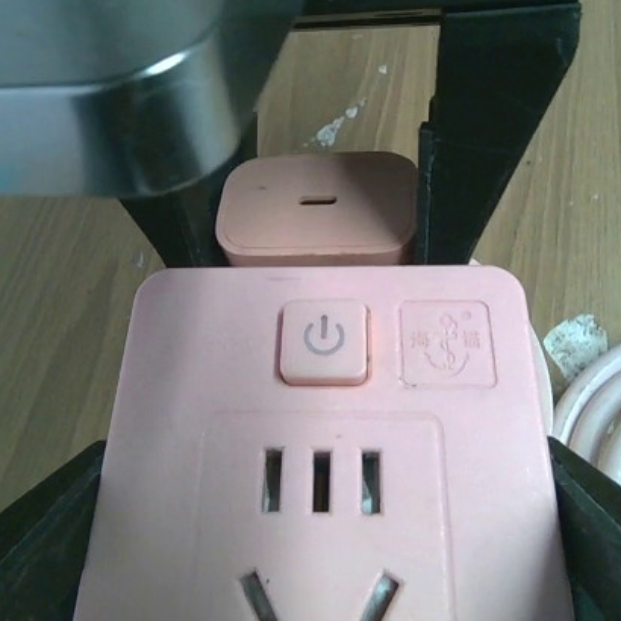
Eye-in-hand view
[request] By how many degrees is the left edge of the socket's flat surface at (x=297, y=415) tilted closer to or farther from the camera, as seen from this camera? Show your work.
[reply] Normal (right, down, forward): (-0.08, -0.42, -0.90)
Result: farther by 6 deg
